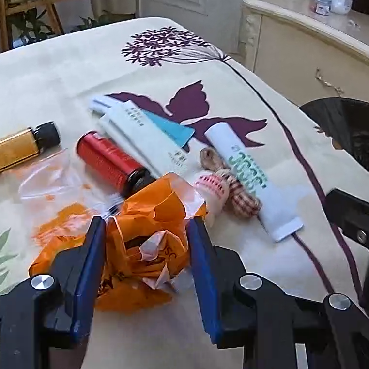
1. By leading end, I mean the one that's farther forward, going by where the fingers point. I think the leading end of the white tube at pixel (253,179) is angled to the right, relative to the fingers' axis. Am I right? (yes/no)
no
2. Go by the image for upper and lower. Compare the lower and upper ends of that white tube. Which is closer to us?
lower
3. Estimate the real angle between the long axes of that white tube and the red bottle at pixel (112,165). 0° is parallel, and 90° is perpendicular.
21 degrees
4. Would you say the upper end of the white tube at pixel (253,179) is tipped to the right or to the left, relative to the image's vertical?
left
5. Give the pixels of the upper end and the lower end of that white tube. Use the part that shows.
(214,124) and (291,235)
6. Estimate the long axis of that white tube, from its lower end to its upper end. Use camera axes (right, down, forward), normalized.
x=-0.47, y=-0.79, z=0.39
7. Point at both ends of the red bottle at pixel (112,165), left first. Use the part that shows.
(80,138) and (145,192)
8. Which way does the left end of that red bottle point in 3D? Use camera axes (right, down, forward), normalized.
x=-0.76, y=-0.57, z=0.32
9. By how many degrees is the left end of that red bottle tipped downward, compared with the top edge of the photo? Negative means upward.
-40
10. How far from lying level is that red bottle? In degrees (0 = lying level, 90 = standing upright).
4 degrees
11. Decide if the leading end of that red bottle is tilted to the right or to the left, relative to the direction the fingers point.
left
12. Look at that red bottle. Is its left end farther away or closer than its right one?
farther away
